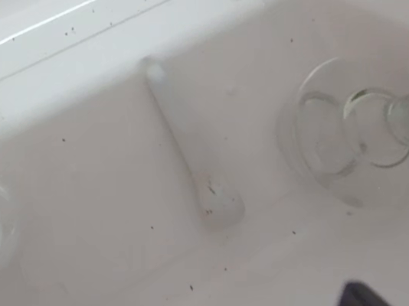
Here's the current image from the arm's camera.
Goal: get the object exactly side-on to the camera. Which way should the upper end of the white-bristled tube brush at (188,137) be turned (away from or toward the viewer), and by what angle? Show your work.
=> Ends: upper (146,57); lower (232,225)
Axis, lower to upper (right, down, forward): x=-0.47, y=-0.88, z=-0.10
Result: turn it away from the viewer by 4°
